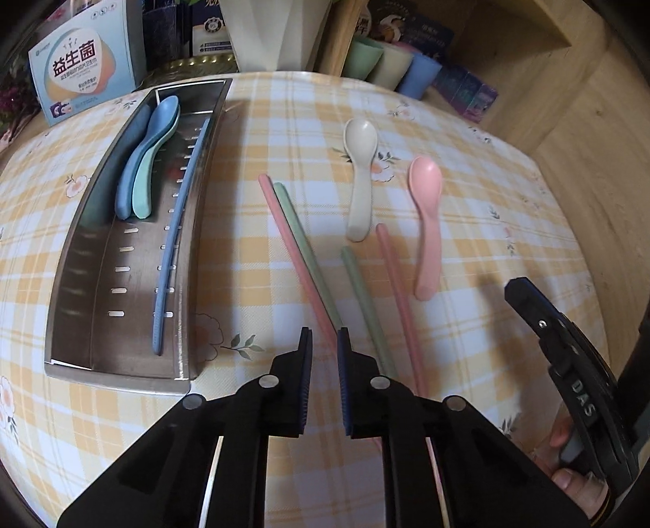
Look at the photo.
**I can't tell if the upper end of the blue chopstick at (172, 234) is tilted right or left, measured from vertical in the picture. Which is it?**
right

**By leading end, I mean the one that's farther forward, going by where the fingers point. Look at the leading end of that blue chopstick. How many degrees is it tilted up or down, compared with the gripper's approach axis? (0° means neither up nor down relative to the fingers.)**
up by 51°

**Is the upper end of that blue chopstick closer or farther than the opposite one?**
farther

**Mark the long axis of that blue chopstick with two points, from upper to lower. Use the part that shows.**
(210, 118) and (157, 354)

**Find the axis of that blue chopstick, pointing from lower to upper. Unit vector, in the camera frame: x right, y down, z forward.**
x=-0.10, y=-0.90, z=0.43

